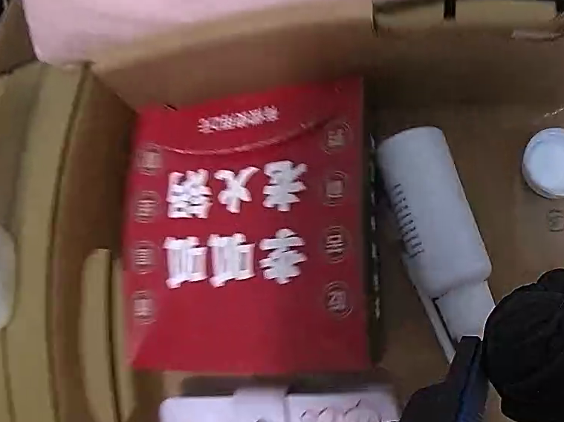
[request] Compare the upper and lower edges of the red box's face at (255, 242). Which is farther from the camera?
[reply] The upper edge.
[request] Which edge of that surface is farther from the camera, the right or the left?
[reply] The left edge.
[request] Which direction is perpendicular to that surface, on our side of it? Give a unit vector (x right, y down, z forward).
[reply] [-0.35, -0.21, -0.91]
